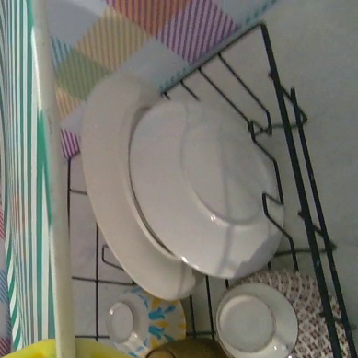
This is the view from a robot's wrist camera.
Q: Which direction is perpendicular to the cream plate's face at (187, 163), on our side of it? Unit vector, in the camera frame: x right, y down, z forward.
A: [0.52, -0.31, -0.80]
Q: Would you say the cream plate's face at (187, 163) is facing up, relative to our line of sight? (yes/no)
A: Yes
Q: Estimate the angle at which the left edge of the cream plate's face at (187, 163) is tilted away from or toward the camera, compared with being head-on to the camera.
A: 34 degrees toward
